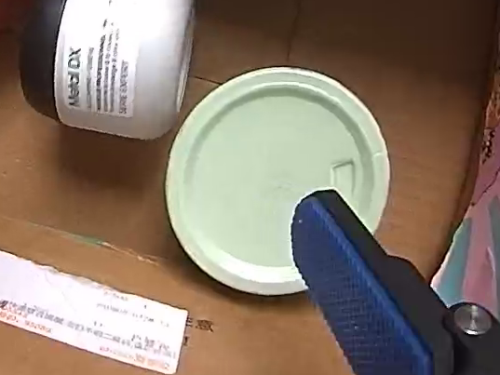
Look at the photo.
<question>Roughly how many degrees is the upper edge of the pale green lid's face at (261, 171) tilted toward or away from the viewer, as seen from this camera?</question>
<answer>toward the viewer by 8 deg</answer>
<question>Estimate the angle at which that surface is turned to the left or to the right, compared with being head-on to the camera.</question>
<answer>to the right by 1 deg</answer>
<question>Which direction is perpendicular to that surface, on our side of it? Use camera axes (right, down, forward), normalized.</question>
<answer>(0.00, 0.16, -0.99)</answer>
